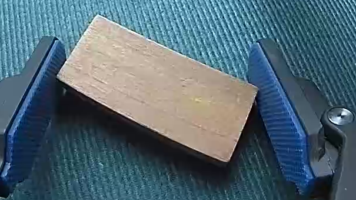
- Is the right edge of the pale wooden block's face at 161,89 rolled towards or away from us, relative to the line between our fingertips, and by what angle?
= 0 degrees
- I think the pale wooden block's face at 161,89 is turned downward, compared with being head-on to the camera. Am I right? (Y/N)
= N
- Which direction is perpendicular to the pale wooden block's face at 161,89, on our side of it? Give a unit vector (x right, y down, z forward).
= (0.07, -0.27, -0.96)
